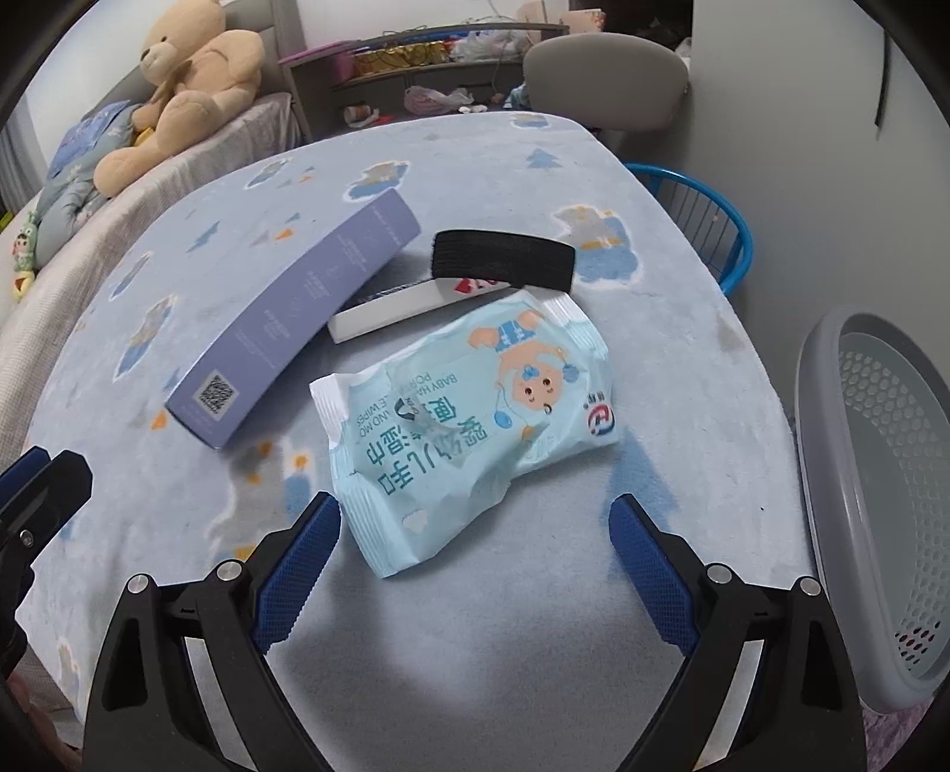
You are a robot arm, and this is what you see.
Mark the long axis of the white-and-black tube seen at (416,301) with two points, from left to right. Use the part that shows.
(328,330) and (506,276)
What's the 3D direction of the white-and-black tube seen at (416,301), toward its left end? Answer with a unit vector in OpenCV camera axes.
x=-0.95, y=0.29, z=-0.09
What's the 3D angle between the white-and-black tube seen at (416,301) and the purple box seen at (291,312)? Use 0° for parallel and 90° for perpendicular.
43°
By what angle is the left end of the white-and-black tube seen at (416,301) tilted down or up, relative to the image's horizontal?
down by 17°
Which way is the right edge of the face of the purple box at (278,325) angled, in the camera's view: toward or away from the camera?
away from the camera
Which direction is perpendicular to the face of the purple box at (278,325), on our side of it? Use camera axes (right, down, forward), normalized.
x=0.72, y=0.06, z=-0.69
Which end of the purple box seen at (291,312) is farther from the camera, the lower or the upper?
the upper end
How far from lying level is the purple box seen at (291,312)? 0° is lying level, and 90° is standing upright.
1°
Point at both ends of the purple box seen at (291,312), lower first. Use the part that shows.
(192,434) and (408,206)
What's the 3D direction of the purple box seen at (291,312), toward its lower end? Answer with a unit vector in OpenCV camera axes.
x=-0.49, y=0.75, z=-0.44
